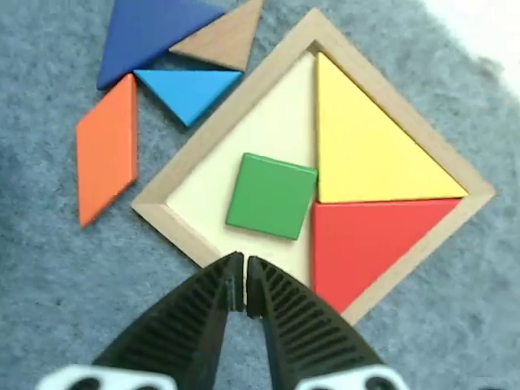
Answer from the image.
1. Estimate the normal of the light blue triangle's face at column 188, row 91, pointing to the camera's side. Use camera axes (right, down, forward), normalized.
[0.03, 0.11, -0.99]
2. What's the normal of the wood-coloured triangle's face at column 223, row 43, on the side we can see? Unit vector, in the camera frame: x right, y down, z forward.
[-0.01, 0.17, -0.99]
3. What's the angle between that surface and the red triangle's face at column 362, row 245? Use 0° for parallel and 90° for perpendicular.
1 degree
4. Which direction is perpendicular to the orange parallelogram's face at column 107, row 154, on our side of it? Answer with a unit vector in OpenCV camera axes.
[-0.02, 0.15, -0.99]
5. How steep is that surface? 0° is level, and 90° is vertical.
0 degrees
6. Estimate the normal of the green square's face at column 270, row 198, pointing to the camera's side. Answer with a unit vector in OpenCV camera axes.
[-0.05, 0.13, -0.99]
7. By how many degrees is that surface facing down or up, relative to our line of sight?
8 degrees down
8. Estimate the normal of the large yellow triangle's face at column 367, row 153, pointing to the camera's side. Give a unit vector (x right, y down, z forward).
[-0.03, 0.14, -0.99]
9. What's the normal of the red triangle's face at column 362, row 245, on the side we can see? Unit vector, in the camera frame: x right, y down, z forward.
[-0.02, 0.18, -0.98]
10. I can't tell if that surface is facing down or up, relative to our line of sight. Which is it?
down
